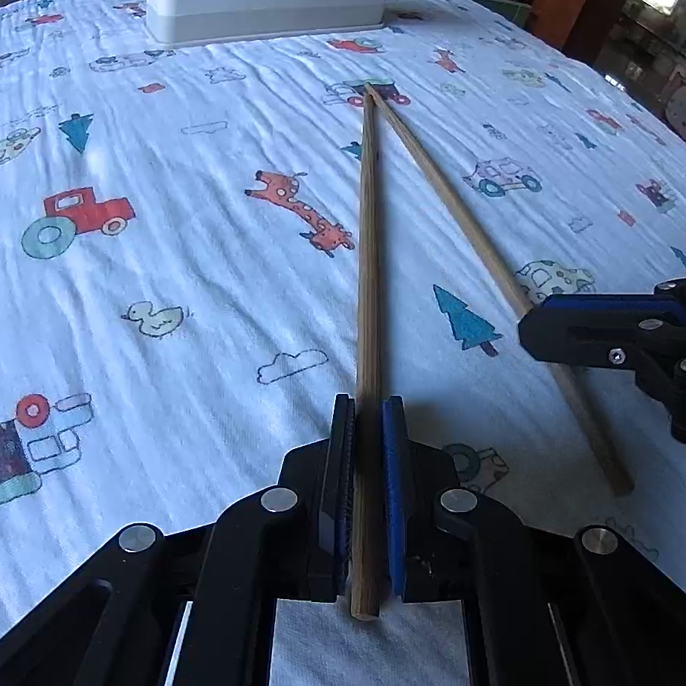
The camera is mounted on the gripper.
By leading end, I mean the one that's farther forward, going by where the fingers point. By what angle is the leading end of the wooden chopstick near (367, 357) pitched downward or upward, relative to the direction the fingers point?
Up by 38°.
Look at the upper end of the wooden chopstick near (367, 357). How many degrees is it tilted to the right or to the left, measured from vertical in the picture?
0°.
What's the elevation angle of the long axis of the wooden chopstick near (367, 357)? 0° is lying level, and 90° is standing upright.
2°.
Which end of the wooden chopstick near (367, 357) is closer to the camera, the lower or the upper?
Lower.
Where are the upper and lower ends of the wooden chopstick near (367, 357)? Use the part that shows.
(368, 94) and (367, 618)
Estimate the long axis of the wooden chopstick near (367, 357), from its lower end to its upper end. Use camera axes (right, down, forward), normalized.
[0.03, -0.86, 0.51]
